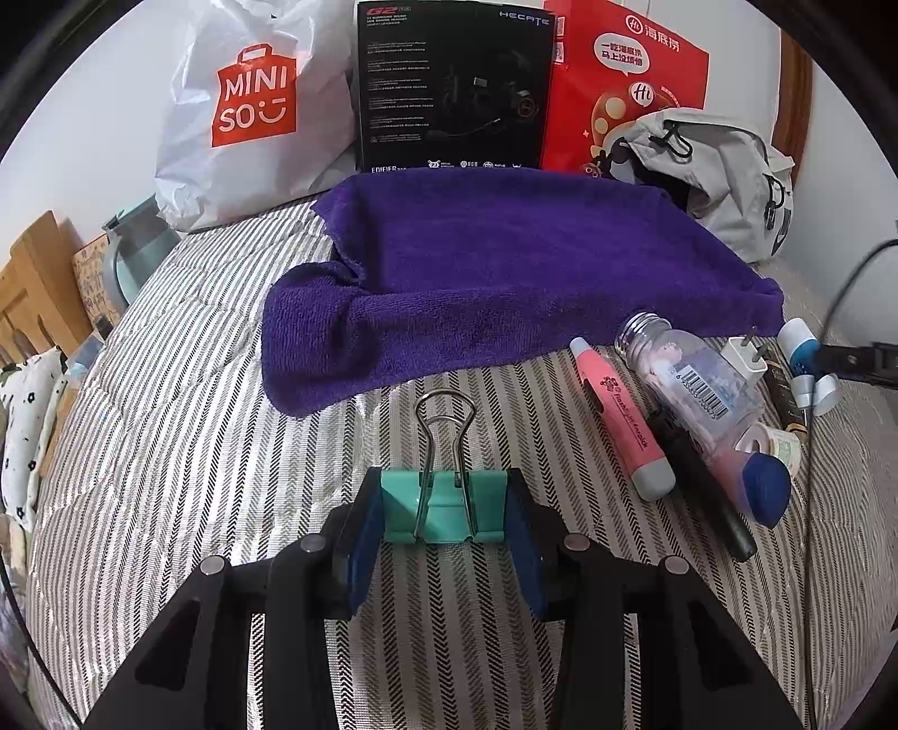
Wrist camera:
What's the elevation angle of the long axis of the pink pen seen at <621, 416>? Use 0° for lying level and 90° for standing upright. 0 degrees
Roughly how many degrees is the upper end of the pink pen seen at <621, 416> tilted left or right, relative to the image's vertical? left by 28 degrees
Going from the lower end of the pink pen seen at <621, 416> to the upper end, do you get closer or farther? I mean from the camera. farther
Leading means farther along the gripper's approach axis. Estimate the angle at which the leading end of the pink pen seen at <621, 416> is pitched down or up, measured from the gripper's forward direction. up by 36 degrees
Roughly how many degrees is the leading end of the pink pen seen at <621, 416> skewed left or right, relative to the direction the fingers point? left by 14 degrees
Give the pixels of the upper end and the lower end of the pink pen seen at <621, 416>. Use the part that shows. <575, 338> and <659, 497>
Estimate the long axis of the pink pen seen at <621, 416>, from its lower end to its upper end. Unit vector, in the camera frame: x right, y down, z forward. x=-0.21, y=-0.72, z=0.66
